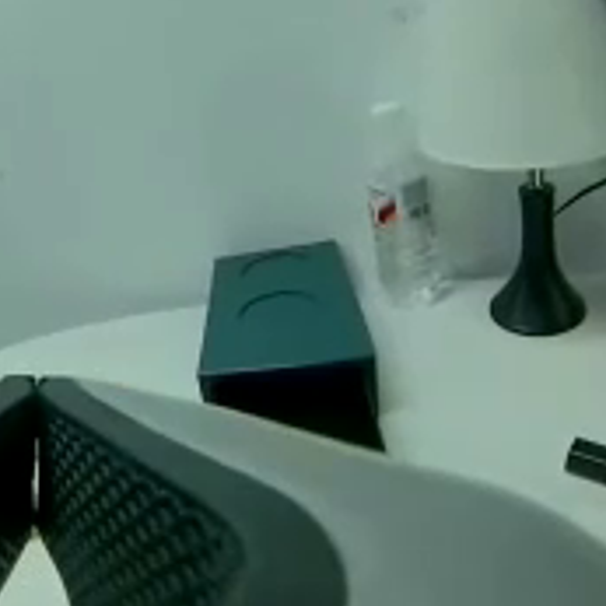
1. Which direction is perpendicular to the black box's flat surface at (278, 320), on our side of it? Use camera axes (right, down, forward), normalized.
(-0.13, -0.85, -0.50)
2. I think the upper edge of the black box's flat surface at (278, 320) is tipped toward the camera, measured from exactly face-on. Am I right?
no
